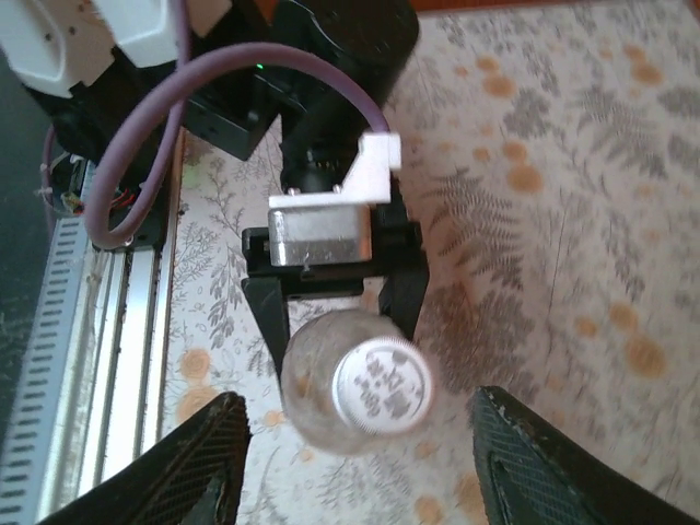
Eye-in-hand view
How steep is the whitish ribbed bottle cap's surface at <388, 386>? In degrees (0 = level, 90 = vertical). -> 23°
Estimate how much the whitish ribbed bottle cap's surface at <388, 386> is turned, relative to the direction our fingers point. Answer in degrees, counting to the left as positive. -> 0
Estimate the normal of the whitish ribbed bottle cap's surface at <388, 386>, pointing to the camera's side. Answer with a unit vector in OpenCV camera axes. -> x=-0.02, y=-0.06, z=-1.00
